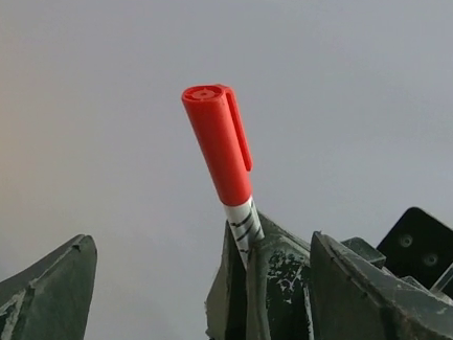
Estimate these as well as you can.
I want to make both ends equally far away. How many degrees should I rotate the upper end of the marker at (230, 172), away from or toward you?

turn it 41° away from me

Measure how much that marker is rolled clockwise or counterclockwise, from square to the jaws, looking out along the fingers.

15° CCW

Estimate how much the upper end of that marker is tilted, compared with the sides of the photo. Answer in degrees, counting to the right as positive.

-16

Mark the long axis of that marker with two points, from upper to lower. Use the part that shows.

(204, 83) and (256, 262)

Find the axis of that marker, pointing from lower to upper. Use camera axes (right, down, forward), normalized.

[-0.22, -0.75, -0.63]

